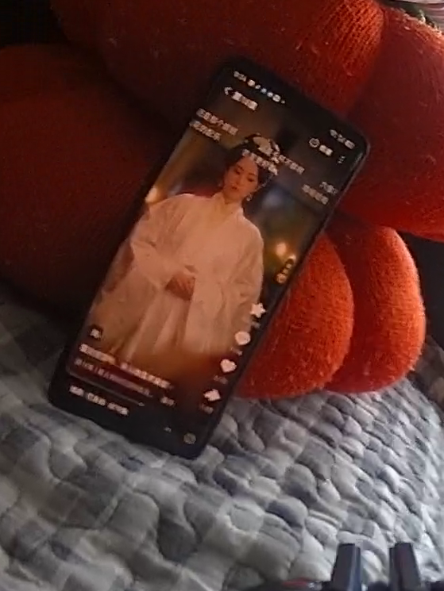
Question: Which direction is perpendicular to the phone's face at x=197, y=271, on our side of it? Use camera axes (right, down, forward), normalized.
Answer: [0.17, 0.13, -0.98]

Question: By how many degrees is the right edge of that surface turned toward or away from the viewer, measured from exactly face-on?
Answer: away by 7°

